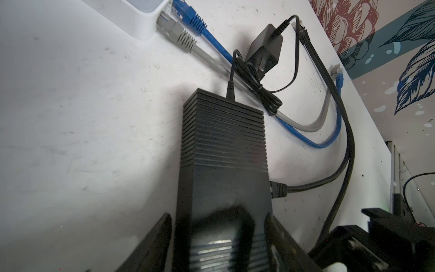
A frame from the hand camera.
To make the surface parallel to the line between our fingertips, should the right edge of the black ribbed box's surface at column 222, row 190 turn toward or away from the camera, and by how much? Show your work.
Normal (right, down, forward): (0.51, -0.27, -0.82)
Line between the fingertips: (1.00, 0.00, 0.02)
Result: turn it toward the camera by 30 degrees
